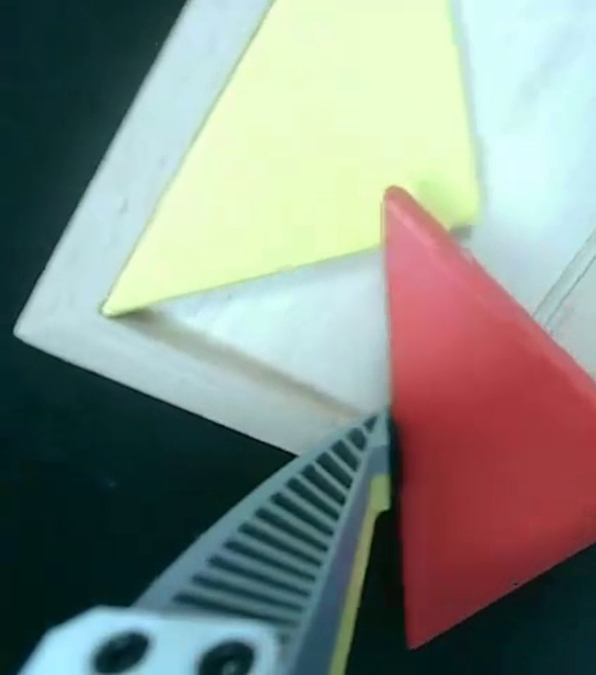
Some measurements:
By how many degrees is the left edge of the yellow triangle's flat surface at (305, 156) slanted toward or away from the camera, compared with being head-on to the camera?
6° toward the camera.
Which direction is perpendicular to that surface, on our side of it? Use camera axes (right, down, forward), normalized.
(0.10, 0.33, -0.94)
